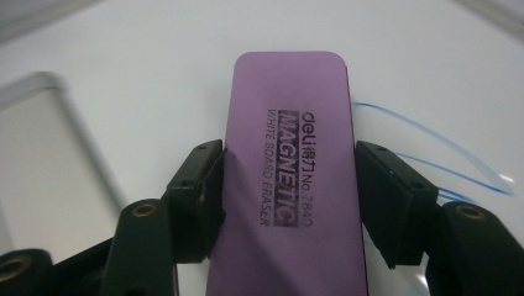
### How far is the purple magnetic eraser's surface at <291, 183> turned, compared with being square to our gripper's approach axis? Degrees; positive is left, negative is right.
4

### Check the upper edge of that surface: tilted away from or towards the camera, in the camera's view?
away

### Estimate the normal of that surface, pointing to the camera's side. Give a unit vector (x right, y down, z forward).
(-0.05, -0.36, -0.93)

